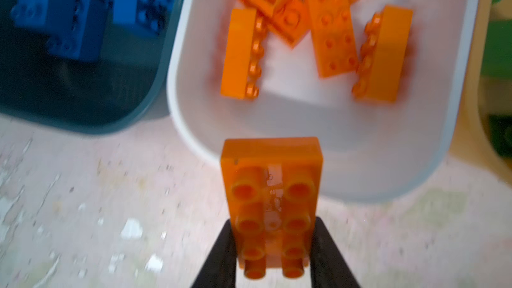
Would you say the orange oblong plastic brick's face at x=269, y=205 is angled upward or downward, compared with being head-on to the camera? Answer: Down.
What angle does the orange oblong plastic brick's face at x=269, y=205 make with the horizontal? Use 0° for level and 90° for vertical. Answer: 28 degrees.
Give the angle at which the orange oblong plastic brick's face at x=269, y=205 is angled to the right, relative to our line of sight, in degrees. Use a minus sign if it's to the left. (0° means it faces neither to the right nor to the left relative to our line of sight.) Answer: 0
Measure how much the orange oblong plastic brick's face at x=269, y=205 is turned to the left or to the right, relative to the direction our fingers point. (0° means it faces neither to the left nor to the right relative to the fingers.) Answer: 0 degrees.
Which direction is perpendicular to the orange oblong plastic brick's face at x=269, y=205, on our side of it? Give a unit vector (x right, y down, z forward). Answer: x=-0.05, y=0.58, z=-0.81
